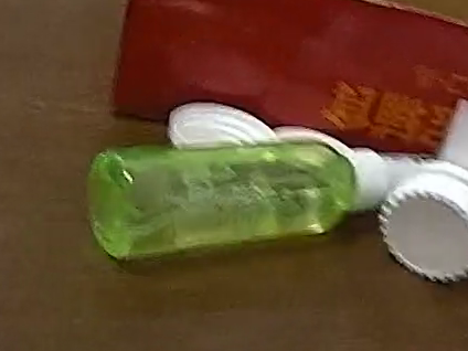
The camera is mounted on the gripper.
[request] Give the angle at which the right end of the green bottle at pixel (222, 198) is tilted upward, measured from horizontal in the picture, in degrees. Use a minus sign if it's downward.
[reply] 6
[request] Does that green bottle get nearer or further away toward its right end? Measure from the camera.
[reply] Further away
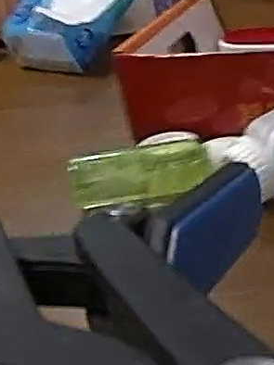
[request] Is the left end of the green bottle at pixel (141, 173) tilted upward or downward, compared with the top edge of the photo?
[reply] Down
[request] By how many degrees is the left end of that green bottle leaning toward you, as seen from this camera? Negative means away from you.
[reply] -2
